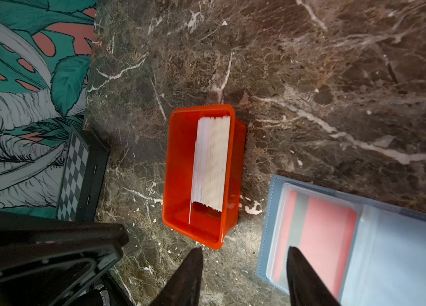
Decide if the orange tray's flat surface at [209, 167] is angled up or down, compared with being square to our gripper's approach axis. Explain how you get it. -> Normal (right, down, forward): x=-0.71, y=-0.05, z=-0.70
Fingers: x=0.14, y=-0.42, z=0.89
Result: Up
